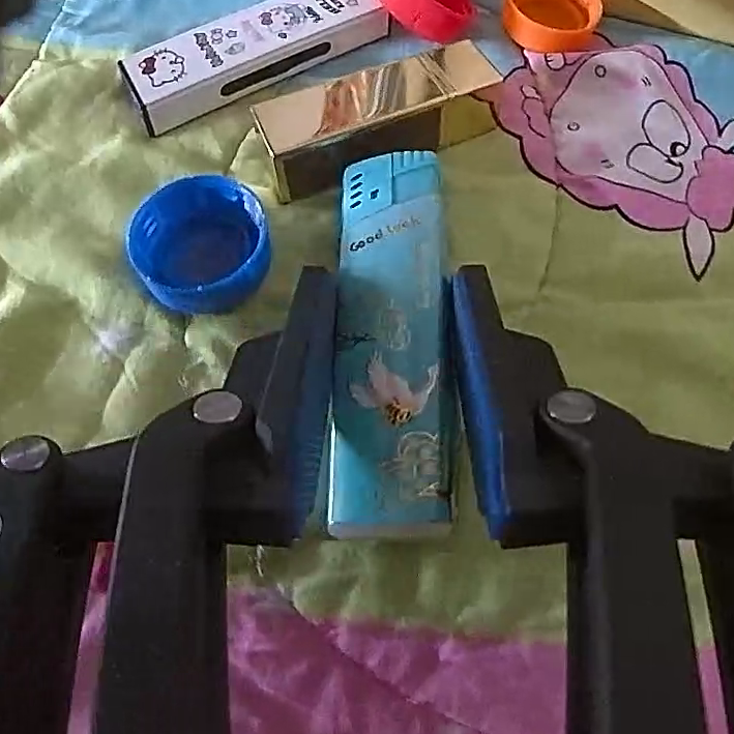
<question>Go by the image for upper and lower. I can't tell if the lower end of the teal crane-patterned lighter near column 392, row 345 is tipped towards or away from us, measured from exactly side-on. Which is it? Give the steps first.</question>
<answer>Ends: lower column 397, row 537; upper column 388, row 151
Axis, upper to lower (right, down, forward): [0.00, 0.94, -0.34]
Result: Towards.</answer>
